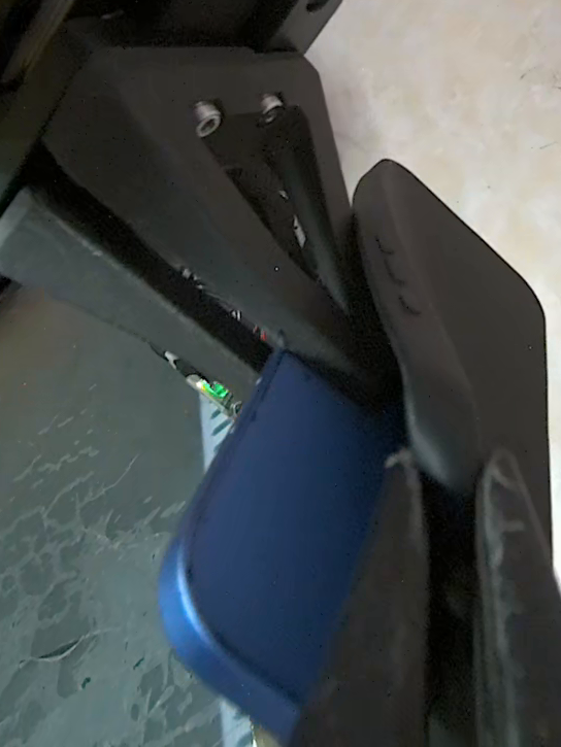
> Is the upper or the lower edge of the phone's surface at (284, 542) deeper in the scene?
upper
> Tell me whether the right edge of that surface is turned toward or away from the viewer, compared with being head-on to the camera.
away
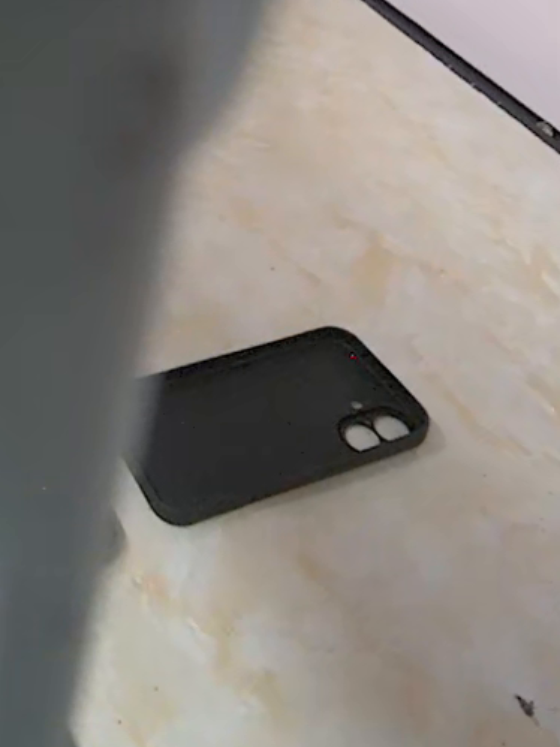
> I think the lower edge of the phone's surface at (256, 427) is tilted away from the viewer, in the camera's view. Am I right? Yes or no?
no
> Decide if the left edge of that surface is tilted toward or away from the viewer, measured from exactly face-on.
toward
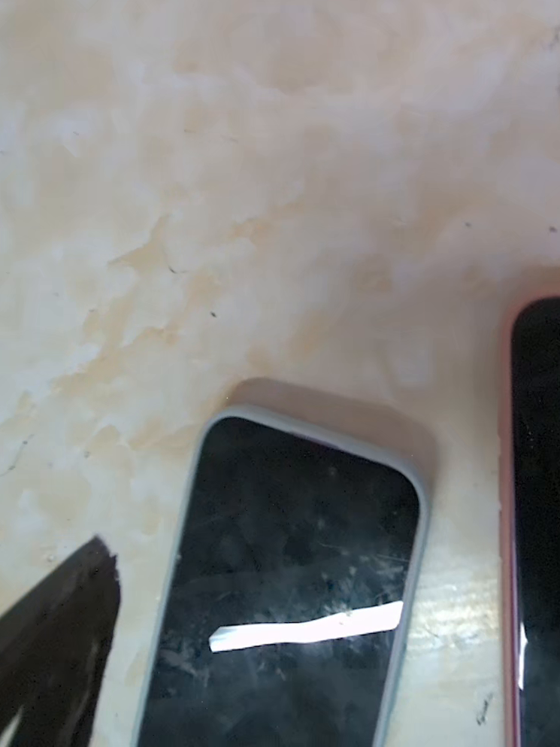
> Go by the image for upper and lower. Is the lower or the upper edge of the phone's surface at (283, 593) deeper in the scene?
lower
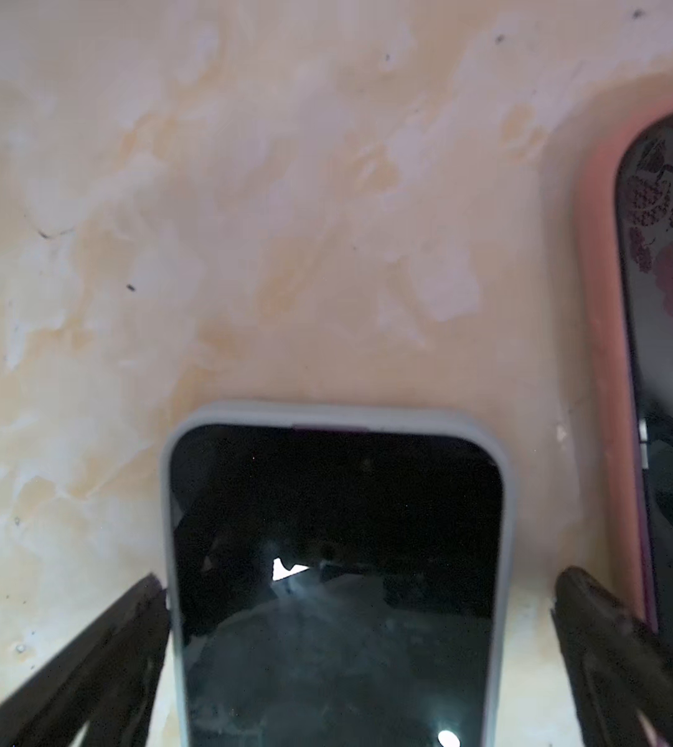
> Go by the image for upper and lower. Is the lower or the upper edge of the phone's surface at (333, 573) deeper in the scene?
lower
